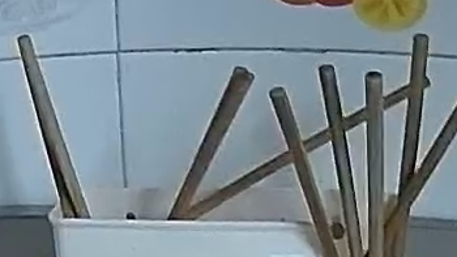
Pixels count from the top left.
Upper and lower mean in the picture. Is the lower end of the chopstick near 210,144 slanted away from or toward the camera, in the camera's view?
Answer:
Away.
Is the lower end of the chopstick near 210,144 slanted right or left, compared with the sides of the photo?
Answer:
Left.
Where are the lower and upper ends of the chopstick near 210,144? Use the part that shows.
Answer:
173,221 and 247,68
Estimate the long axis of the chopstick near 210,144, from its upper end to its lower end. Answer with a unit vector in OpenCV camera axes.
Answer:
x=-0.40, y=0.83, z=0.38
